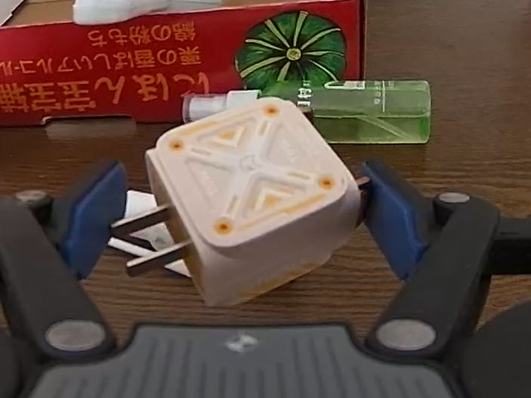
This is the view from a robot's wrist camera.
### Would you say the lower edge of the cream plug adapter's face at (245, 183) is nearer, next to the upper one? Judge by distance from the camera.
Yes

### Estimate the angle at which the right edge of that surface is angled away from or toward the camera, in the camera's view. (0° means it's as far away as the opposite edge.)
2° toward

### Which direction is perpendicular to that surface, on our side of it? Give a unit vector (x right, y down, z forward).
[0.00, -0.57, -0.82]

